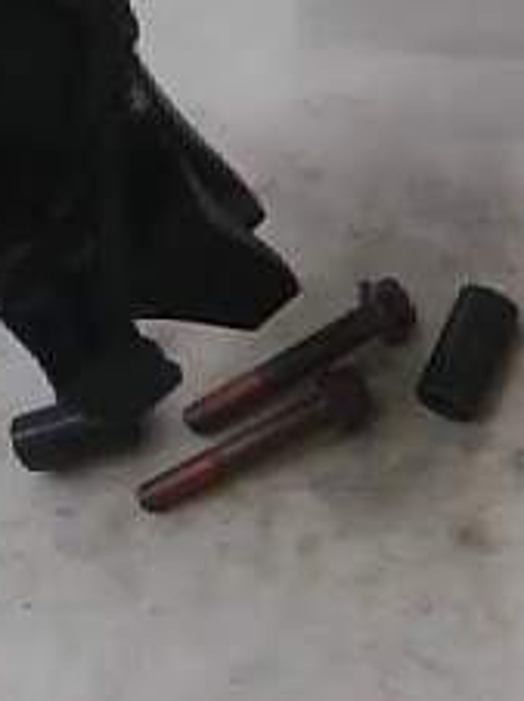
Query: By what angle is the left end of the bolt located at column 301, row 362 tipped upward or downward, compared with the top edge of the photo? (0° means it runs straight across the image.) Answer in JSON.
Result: {"direction": "down", "degrees": 31}
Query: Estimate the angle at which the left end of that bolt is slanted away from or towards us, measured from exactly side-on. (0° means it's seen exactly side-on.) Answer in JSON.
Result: {"direction": "away", "degrees": 17}
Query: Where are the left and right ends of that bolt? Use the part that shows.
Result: column 190, row 427 and column 410, row 298
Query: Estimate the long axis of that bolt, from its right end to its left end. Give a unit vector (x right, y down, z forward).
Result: (-0.81, 0.50, 0.31)
